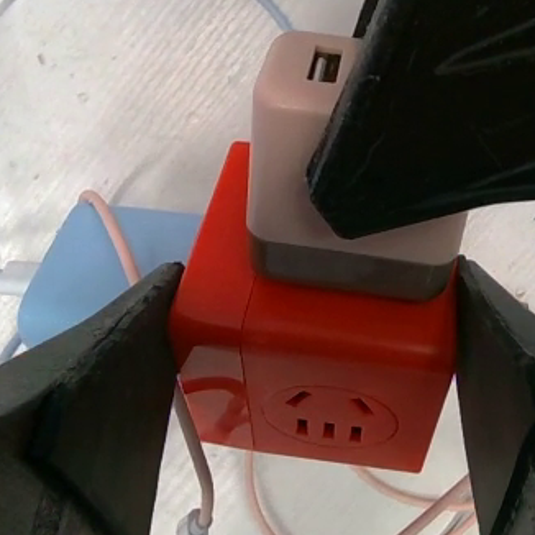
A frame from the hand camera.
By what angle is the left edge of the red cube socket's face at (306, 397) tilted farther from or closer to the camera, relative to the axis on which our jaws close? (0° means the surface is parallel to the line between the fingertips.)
Farther from the camera by 8°
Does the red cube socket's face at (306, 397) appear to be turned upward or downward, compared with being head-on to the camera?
Downward
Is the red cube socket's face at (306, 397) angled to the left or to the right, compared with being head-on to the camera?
To the left
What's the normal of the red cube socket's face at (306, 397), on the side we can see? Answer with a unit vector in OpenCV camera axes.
[-0.23, 0.75, -0.62]
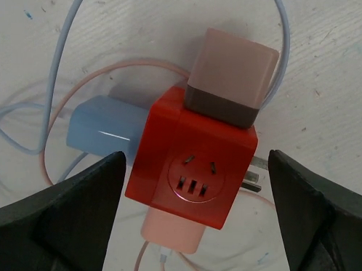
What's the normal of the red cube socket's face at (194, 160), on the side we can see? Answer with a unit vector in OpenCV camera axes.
[-0.15, 0.34, -0.93]
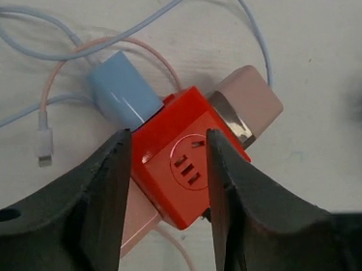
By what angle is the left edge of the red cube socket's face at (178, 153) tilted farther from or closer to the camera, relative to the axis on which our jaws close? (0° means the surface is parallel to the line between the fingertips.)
Closer to the camera by 22°
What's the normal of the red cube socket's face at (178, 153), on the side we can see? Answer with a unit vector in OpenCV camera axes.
[0.36, -0.03, -0.93]
